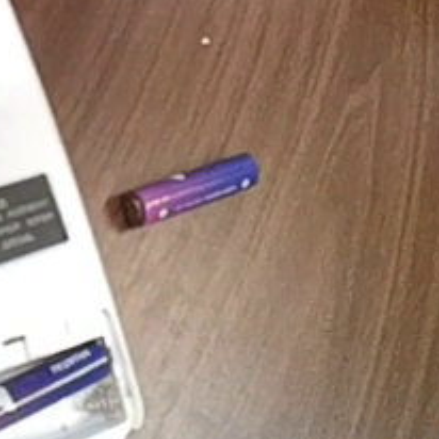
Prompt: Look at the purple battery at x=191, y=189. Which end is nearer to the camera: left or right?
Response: Left.

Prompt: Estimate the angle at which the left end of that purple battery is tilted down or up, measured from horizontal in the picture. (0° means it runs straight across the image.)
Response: 18 degrees down.

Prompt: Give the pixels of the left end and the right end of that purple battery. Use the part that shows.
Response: x=125, y=211 and x=258, y=167

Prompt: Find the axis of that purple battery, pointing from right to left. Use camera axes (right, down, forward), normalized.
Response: x=-0.73, y=0.25, z=-0.64

